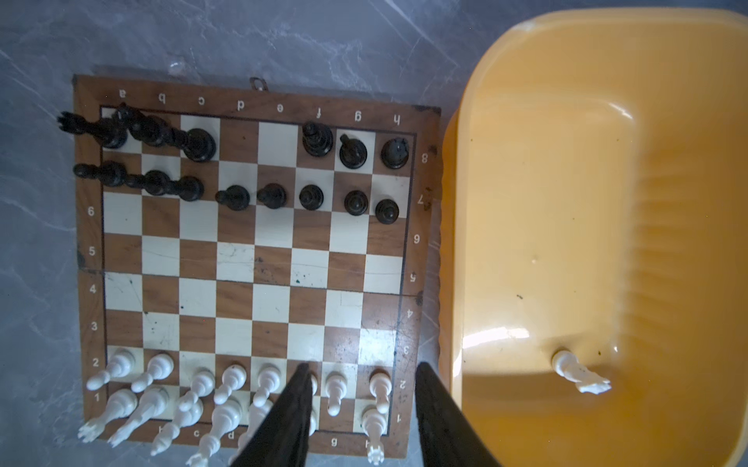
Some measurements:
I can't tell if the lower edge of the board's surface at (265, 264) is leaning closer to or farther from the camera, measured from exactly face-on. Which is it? farther from the camera
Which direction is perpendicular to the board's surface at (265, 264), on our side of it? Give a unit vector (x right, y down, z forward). x=0.04, y=0.12, z=-0.99
